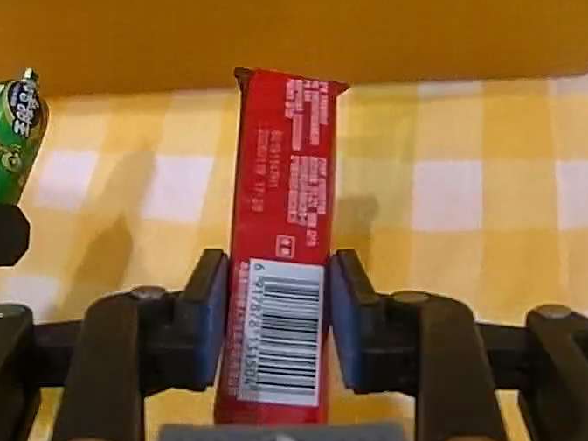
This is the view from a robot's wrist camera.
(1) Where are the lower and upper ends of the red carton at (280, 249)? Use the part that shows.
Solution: (273, 426) and (287, 72)
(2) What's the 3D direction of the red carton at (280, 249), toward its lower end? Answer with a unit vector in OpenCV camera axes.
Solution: [-0.03, 0.96, -0.29]
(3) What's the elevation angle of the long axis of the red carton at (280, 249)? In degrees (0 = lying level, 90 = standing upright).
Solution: 10 degrees
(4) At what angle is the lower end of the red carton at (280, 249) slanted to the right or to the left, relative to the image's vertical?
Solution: 2 degrees left
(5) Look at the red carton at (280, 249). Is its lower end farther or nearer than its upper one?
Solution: Nearer
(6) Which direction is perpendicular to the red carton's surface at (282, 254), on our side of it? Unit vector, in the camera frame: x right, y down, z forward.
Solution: [0.08, -0.28, -0.96]
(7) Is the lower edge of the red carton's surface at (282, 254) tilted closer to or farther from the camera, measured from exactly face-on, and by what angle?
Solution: 13 degrees closer
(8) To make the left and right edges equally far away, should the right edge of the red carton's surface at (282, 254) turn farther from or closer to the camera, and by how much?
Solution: Turn it 4 degrees closer to the camera
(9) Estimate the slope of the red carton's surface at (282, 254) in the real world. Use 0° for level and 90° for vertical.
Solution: 19 degrees
